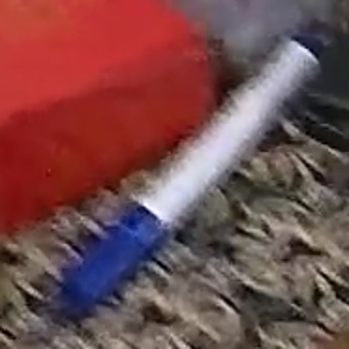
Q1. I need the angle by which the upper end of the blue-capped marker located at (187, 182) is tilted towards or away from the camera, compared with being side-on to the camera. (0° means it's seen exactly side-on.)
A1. away by 37 deg

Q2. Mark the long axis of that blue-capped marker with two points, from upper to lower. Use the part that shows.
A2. (315, 47) and (55, 314)

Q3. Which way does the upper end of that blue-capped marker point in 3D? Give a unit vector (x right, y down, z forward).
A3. x=0.58, y=-0.57, z=0.59

